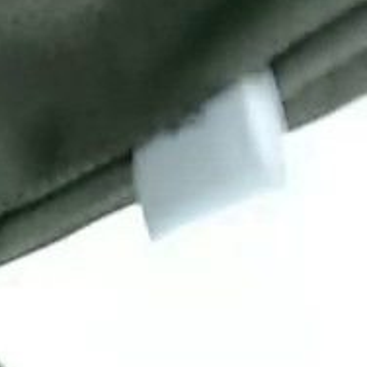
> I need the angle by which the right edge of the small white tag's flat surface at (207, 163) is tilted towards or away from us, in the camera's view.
7° towards us
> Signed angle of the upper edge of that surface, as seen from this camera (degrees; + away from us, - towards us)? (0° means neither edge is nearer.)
4
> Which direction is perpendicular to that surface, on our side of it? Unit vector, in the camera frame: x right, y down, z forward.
[-0.15, -0.05, -0.99]
